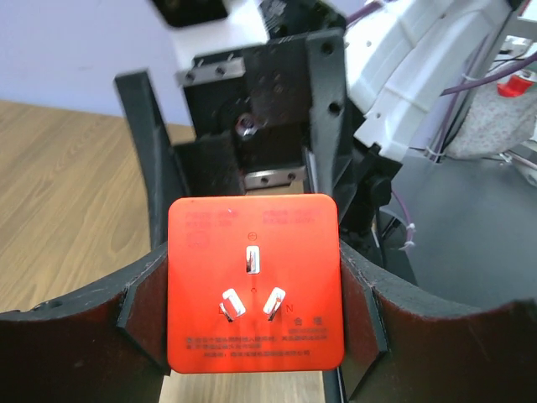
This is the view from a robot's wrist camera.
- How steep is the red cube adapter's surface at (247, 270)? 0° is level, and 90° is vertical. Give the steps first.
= Normal (right, down, forward): [-0.03, -0.21, -0.98]
Up: [0.14, -0.77, -0.62]
Result: 41 degrees.
